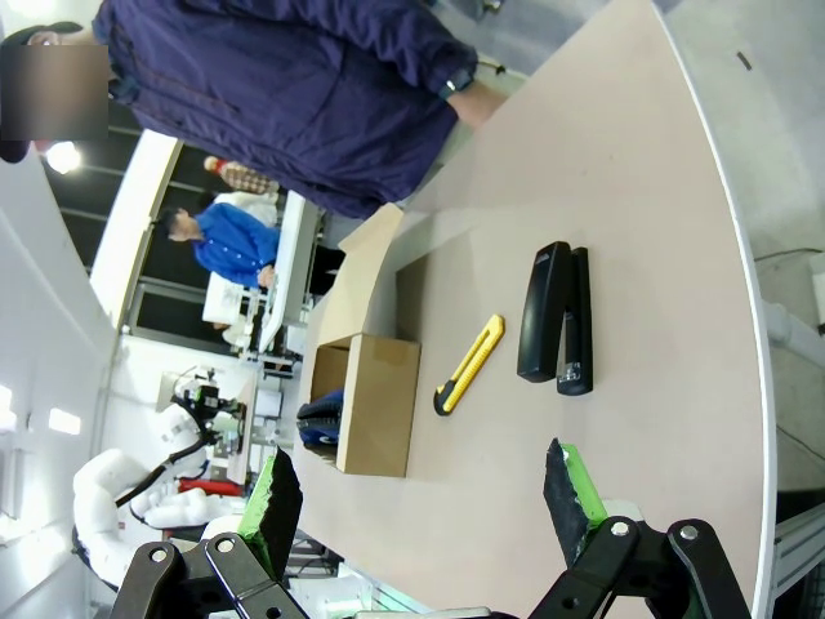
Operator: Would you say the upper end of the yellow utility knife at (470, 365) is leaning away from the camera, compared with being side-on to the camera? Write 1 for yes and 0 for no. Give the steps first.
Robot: Ends: upper (503, 318); lower (436, 412)
Axis, lower to upper (right, down, forward): (0.43, -0.75, -0.50)
Result: 0
